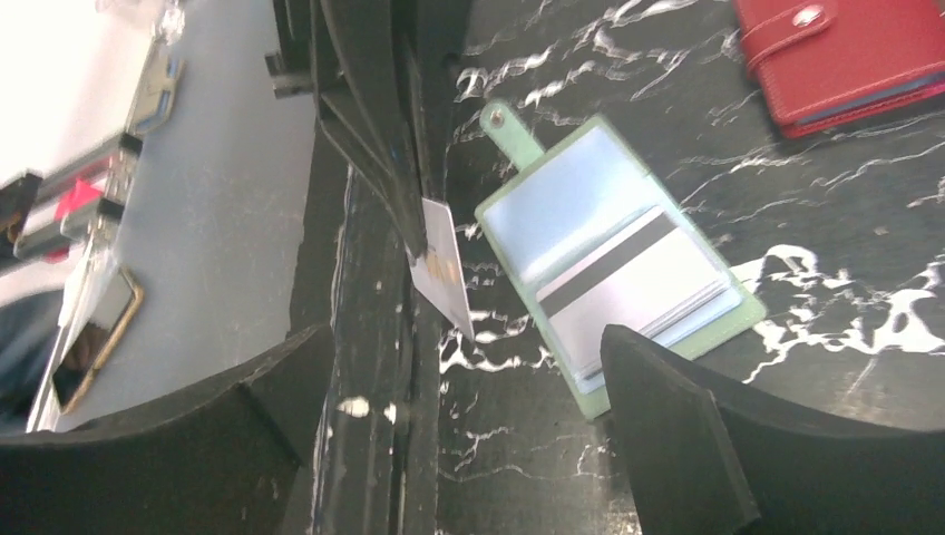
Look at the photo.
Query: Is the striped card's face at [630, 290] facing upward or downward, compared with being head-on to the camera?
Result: upward
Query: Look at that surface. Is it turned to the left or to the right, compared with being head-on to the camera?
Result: to the left
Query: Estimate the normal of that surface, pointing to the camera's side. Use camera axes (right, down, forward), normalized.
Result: [-0.51, -0.35, -0.79]
